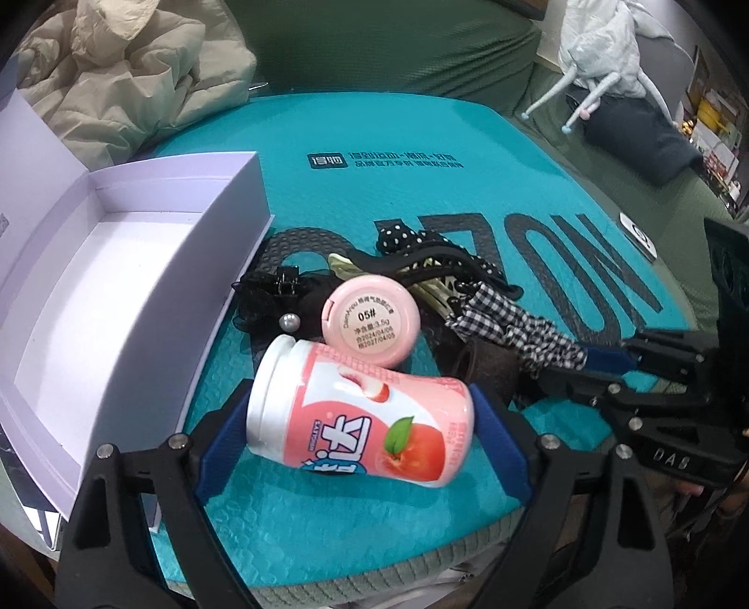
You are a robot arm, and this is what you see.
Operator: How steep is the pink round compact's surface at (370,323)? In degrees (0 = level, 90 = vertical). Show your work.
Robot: Normal (right, down, forward): (0.05, -0.06, -1.00)
Up: (0.13, -0.56, -0.82)
Result: 31 degrees
